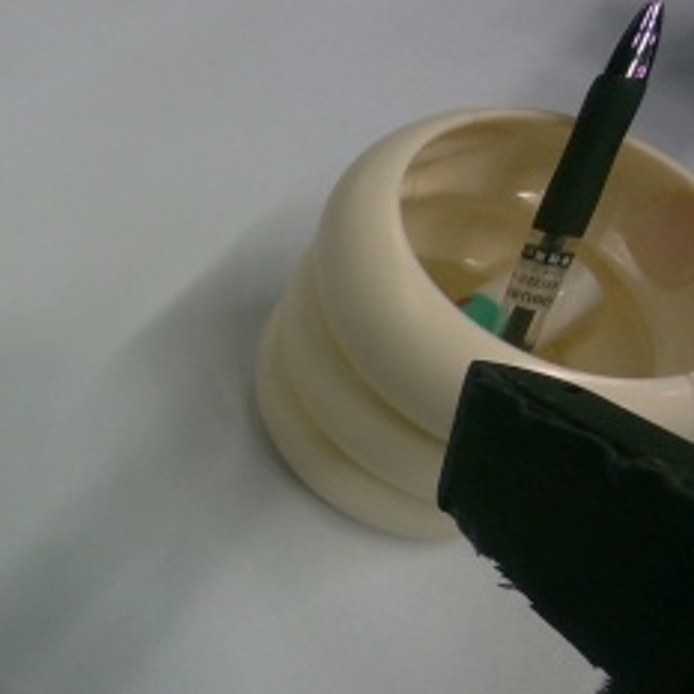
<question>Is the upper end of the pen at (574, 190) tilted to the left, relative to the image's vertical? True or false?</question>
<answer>false</answer>
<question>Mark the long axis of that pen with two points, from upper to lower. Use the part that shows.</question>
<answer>(662, 1) and (506, 343)</answer>
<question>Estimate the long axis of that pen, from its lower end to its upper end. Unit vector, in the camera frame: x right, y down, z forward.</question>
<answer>x=0.28, y=-0.92, z=-0.29</answer>
